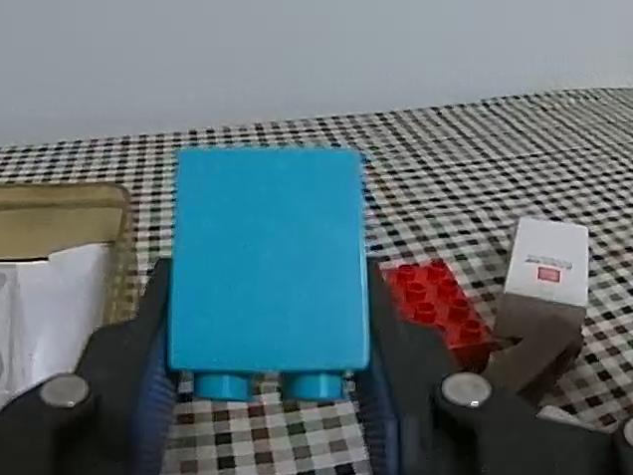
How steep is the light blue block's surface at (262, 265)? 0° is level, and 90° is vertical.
45 degrees
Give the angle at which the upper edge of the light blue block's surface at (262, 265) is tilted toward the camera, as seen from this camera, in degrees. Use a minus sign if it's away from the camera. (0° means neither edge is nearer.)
-12
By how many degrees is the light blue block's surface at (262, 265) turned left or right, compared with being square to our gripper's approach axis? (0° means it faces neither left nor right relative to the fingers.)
0 degrees
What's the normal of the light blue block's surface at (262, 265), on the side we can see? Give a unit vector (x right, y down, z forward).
x=0.09, y=-0.25, z=-0.96
